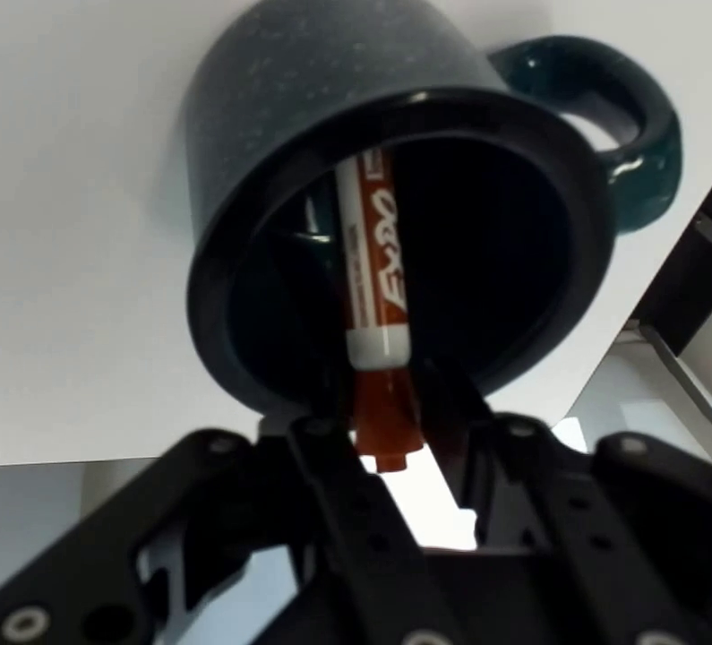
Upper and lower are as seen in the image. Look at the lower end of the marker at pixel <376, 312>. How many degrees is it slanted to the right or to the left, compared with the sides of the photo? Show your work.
Ends: lower <391, 472>; upper <362, 151>
Result: Right by 5°
